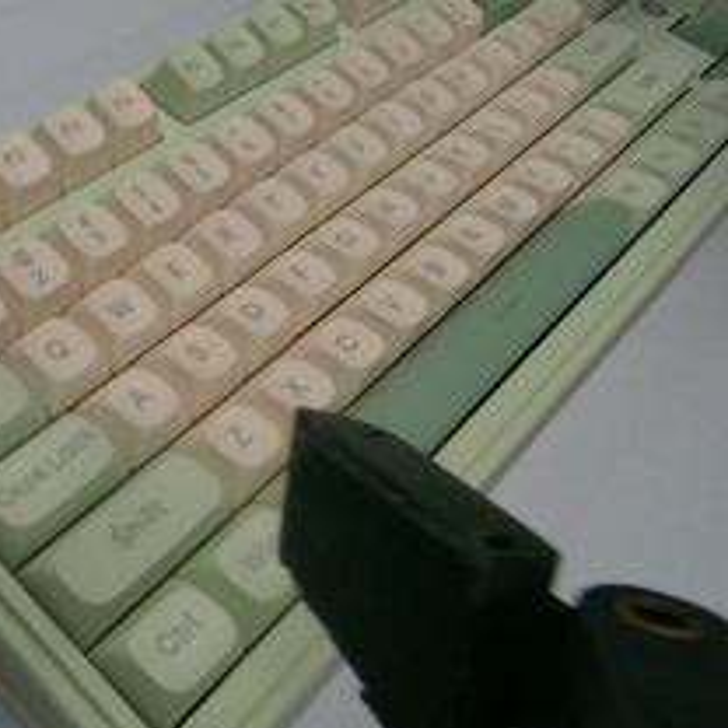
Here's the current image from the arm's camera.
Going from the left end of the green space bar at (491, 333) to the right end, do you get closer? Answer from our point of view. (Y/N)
N
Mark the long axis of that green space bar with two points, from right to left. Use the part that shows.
(621, 207) and (381, 439)
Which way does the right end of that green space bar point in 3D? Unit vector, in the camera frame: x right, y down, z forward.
(0.49, -0.47, 0.73)
